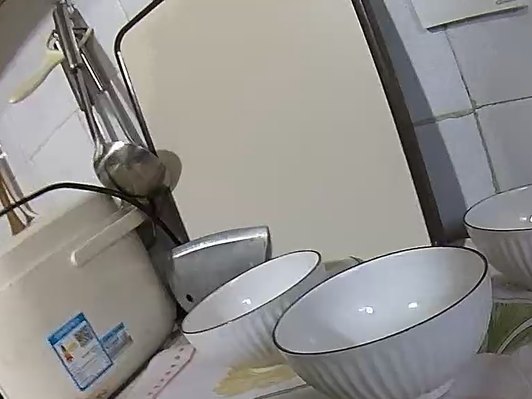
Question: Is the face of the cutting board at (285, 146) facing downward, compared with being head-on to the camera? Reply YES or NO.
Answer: YES

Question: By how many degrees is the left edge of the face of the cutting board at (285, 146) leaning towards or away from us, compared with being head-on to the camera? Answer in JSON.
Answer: {"direction": "away", "degrees": 36}

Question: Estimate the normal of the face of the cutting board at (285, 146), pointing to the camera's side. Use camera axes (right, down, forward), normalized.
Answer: [-0.60, 0.24, -0.76]

